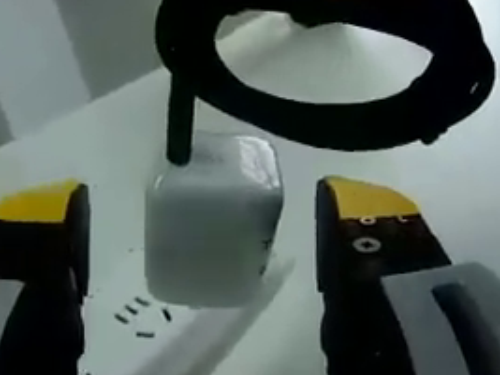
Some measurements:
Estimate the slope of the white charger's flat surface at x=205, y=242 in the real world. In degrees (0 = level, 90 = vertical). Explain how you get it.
Normal (right, down, forward): [0.06, 0.51, -0.86]
Up: [-0.34, -0.82, -0.45]
Result: 87 deg
